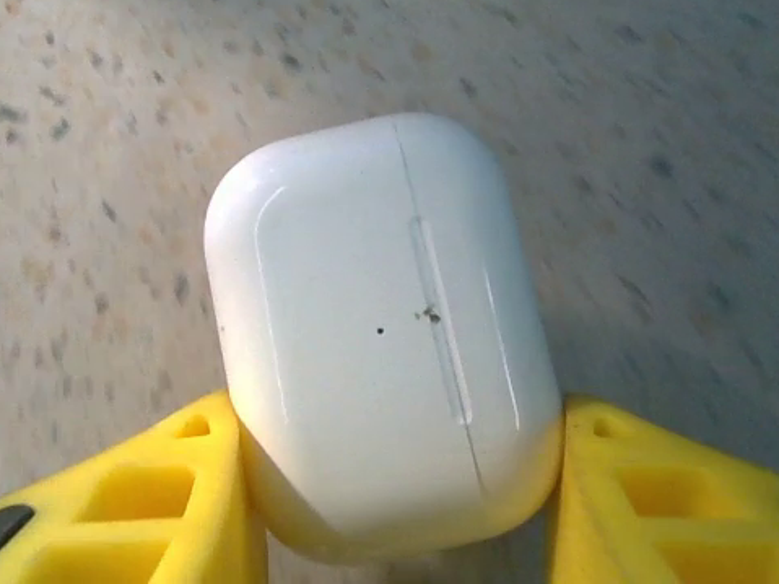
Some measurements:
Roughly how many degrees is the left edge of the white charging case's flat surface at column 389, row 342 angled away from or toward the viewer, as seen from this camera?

3 degrees away

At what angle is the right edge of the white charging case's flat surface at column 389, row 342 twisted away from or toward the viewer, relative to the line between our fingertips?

1 degree toward

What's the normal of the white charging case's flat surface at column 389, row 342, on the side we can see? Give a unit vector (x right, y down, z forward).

x=-0.04, y=-0.03, z=-1.00

